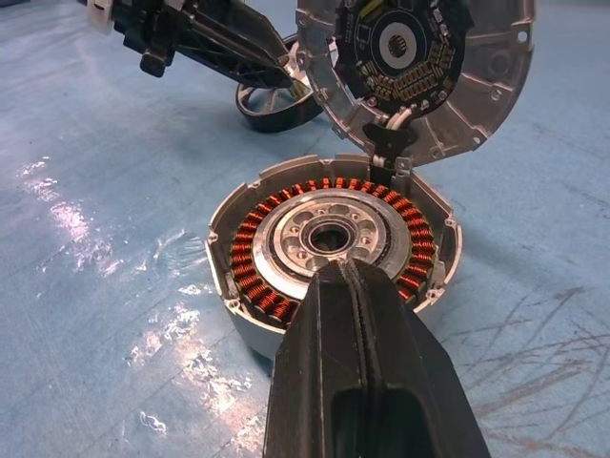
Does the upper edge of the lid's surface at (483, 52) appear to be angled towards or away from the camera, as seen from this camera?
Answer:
towards the camera
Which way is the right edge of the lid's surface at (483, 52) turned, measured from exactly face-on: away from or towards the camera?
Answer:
towards the camera
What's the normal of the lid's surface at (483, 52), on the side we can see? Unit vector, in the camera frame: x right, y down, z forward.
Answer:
(-0.74, 0.46, -0.48)
